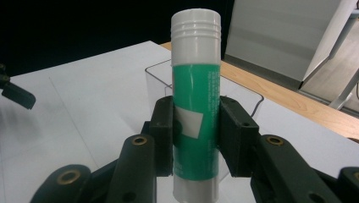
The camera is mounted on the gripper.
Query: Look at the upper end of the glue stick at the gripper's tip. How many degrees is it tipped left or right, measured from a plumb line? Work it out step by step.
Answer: Ends: upper x=195, y=8; lower x=194, y=202
Axis, lower to upper (right, down, forward): [0.00, -1.00, -0.06]
Up: [0.00, -0.79, -0.61]
Result: left by 4 degrees
